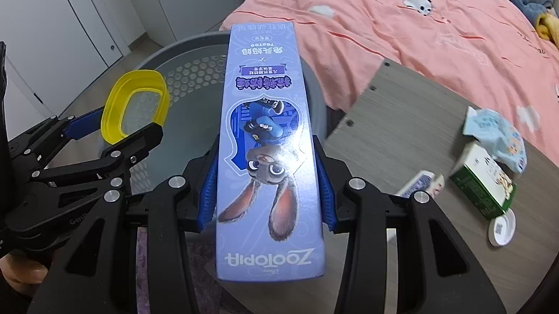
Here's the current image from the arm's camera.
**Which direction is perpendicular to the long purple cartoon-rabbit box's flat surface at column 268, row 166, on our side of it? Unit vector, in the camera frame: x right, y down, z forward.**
(0.00, -0.32, -0.95)

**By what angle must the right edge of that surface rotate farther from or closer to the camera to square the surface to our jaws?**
Turn it farther from the camera by 3 deg.

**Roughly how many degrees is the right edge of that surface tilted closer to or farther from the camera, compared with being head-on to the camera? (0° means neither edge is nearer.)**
Closer by 2 deg.

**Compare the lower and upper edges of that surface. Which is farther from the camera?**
Upper.

